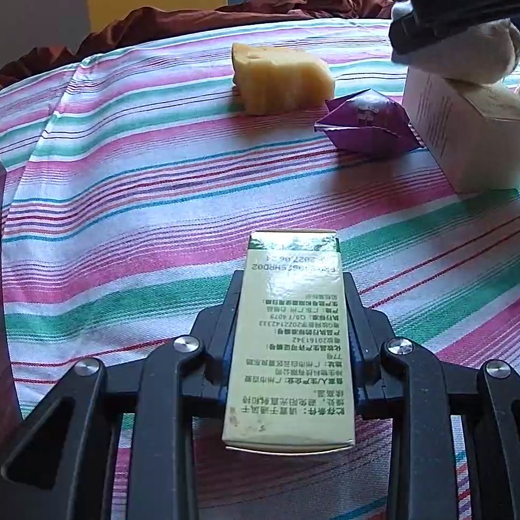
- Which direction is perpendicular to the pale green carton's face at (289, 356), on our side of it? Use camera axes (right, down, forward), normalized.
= x=-0.05, y=-0.67, z=-0.74
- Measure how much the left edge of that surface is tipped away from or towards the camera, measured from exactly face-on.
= 0°
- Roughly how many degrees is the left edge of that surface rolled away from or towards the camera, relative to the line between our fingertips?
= 0°
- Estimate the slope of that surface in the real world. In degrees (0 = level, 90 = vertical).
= 8°
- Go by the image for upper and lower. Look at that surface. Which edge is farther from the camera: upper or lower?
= upper
